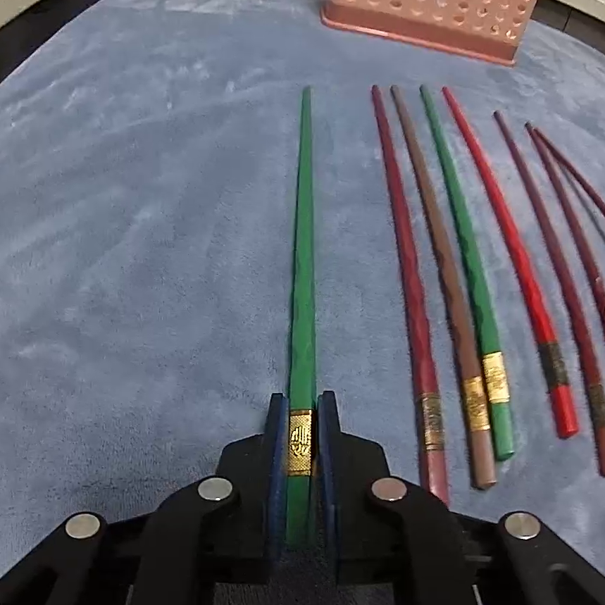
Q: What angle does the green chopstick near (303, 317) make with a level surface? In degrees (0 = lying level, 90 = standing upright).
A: 2°
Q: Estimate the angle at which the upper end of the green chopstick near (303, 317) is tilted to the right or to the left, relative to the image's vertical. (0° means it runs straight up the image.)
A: 1° to the right
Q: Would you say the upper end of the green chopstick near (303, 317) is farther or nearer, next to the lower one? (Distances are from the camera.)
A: farther
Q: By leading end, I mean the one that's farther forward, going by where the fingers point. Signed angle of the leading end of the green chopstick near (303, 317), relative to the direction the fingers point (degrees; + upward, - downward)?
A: 39
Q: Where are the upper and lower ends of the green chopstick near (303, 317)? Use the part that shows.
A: (306, 87) and (300, 546)
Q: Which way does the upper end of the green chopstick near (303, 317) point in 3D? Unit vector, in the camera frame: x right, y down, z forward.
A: x=0.01, y=-0.82, z=0.57
